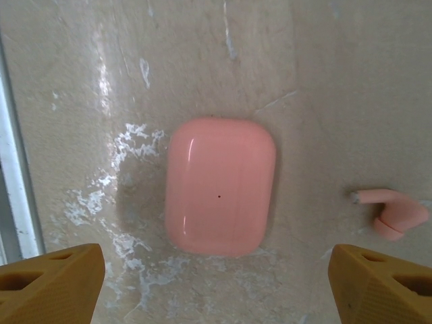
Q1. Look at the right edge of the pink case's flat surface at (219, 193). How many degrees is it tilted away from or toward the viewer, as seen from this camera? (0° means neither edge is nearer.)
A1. 1 degree away

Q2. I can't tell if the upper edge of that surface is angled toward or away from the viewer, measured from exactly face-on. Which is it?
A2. toward

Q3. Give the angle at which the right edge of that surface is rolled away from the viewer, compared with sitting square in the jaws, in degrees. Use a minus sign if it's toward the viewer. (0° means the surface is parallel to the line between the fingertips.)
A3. 0

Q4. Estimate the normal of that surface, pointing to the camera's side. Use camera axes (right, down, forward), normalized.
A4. (0.00, 0.20, -0.98)

